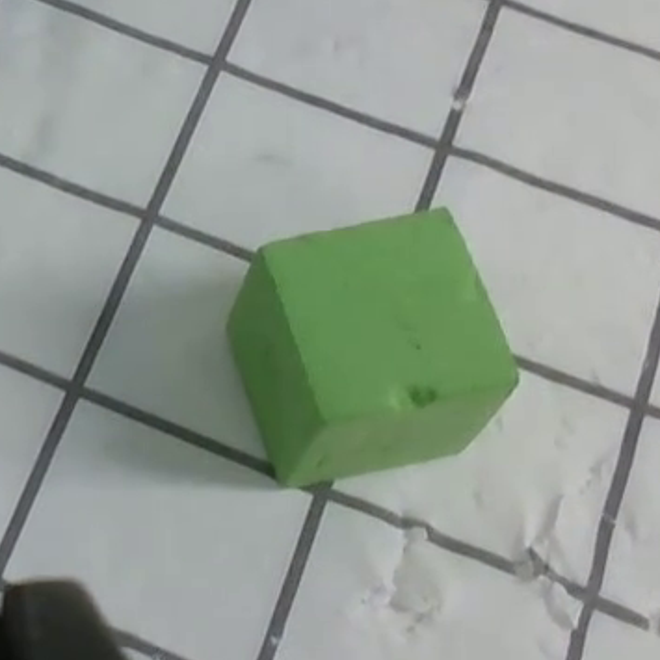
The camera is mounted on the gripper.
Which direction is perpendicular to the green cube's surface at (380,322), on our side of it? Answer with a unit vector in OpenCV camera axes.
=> x=0.21, y=-0.42, z=-0.88
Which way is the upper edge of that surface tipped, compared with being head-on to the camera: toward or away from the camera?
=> Away from the camera.
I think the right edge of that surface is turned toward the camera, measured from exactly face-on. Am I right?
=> No.
